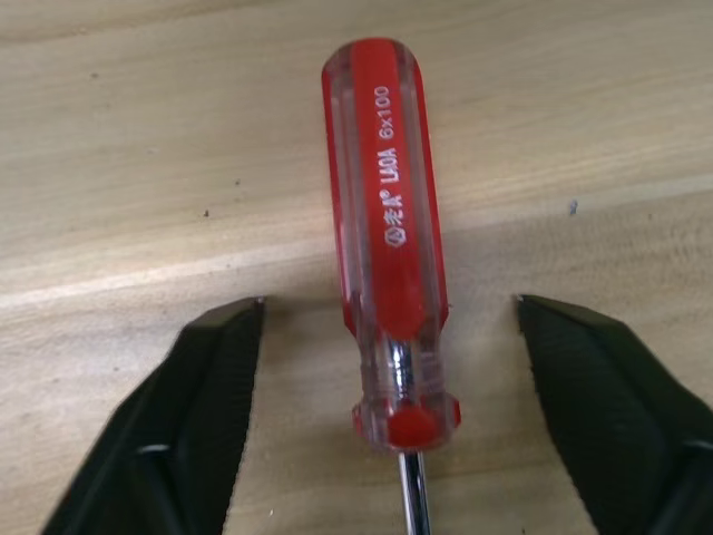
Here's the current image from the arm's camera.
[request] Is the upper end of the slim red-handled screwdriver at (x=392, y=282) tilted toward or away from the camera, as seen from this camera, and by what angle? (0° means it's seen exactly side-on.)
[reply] 4 deg away from the camera.
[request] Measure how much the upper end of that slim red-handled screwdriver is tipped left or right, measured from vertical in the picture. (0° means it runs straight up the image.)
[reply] 6 deg left.
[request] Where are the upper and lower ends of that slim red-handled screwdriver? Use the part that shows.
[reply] (x=366, y=39) and (x=419, y=534)
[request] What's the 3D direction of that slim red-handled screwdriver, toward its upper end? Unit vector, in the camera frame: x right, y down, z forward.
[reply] (-0.10, -0.99, 0.10)
